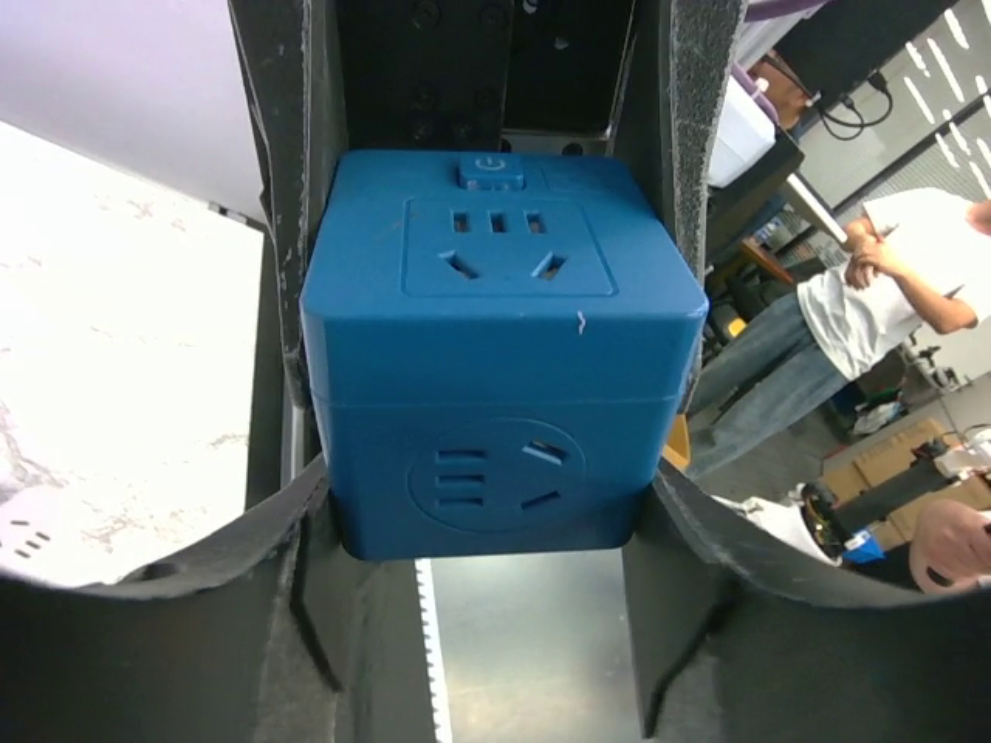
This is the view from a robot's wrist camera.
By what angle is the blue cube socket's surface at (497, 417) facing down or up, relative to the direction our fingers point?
12° up.

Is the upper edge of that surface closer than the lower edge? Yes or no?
Yes.

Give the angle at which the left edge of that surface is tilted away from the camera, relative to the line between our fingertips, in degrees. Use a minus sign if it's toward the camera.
-7

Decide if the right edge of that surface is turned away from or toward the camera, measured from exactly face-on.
Away.

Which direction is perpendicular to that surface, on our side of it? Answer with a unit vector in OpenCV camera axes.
(0.11, 0.61, -0.78)

